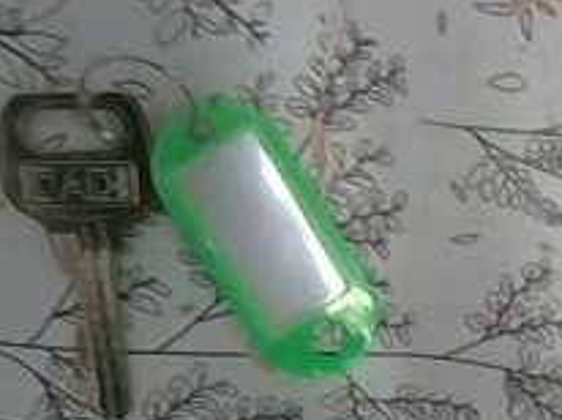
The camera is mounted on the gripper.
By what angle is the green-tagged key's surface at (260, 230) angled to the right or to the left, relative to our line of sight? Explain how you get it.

Normal (right, down, forward): (0.02, 0.04, -1.00)
Result: 0°

